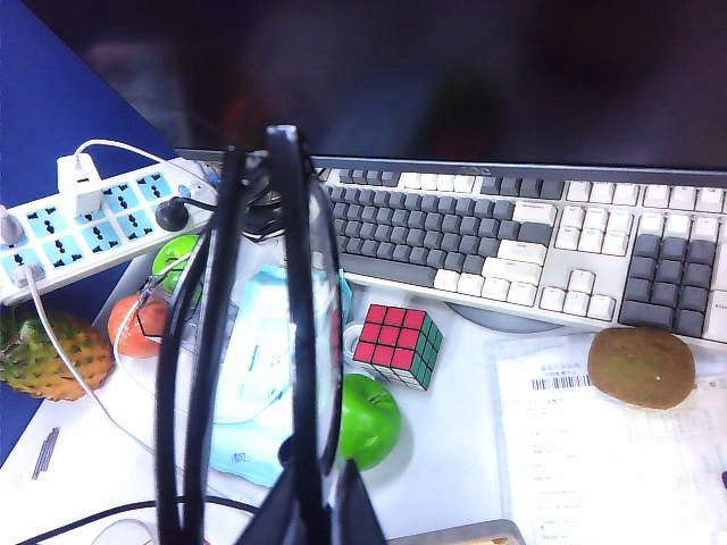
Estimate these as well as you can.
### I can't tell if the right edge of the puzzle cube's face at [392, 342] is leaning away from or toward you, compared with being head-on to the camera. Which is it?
Toward

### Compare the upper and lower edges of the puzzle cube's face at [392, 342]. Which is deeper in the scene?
Upper

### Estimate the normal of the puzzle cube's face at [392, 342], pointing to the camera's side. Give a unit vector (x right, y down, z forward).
x=-0.38, y=-0.48, z=-0.79

